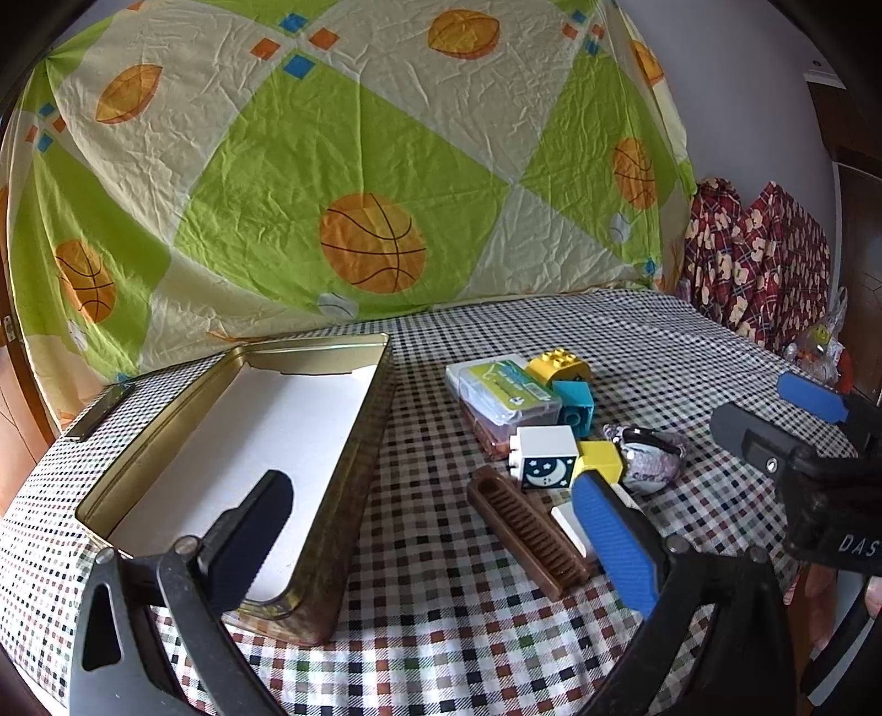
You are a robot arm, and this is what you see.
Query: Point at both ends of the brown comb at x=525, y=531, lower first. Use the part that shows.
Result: x=576, y=589 and x=474, y=471
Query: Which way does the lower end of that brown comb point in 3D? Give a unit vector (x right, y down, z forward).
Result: x=0.42, y=0.34, z=-0.84
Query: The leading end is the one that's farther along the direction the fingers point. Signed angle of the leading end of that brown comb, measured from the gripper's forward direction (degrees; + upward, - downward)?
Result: 9
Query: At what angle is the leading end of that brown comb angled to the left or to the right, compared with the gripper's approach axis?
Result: To the left by 23°
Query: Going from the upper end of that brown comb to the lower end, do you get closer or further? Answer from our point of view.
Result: Closer
